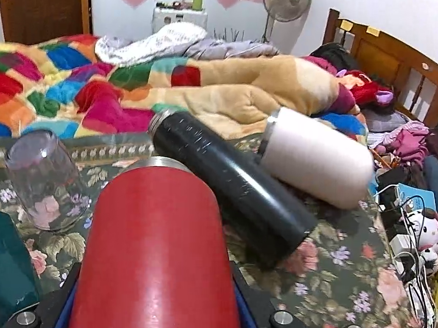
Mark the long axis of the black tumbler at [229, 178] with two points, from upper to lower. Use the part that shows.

[158, 111] and [295, 249]

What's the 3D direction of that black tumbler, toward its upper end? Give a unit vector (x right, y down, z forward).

[-0.64, -0.62, 0.46]

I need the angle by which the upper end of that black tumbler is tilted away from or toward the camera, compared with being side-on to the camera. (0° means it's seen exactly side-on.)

28 degrees away

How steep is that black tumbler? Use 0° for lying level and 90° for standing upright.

3 degrees

